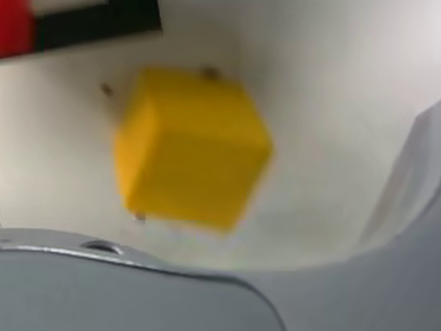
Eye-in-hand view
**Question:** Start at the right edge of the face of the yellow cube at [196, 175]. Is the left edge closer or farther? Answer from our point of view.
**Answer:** Closer.

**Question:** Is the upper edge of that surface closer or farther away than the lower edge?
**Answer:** Closer.

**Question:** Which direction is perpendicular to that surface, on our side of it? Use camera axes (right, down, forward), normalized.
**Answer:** [0.18, 0.58, -0.79]

